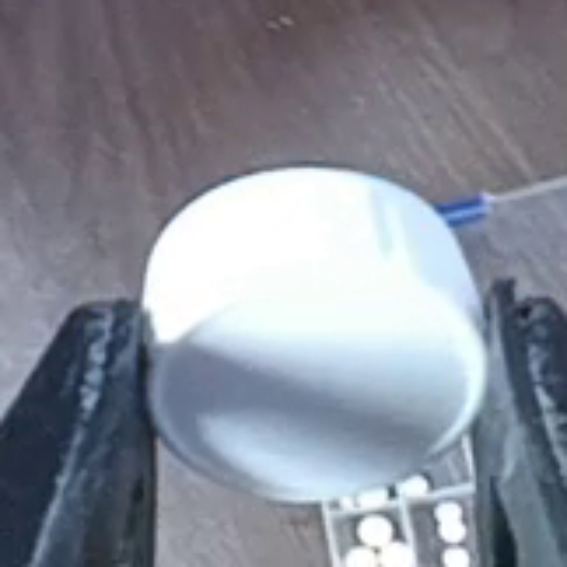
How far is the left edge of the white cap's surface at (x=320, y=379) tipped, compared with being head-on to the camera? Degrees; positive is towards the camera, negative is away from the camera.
5
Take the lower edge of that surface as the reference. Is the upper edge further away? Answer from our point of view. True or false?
false
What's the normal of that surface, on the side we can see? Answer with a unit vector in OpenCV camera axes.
x=0.04, y=0.61, z=-0.79
